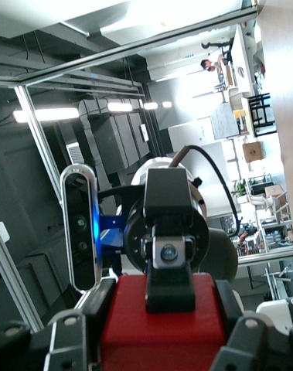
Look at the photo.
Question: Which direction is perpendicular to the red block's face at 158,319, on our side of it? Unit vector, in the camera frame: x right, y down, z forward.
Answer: x=-0.04, y=-0.94, z=-0.35

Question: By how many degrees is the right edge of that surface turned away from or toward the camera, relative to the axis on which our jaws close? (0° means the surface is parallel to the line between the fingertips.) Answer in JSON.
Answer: {"direction": "away", "degrees": 1}

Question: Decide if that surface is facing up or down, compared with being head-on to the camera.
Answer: up

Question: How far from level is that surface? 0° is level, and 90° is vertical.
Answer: 75 degrees

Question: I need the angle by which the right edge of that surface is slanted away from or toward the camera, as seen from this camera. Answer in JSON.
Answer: {"direction": "toward", "degrees": 3}

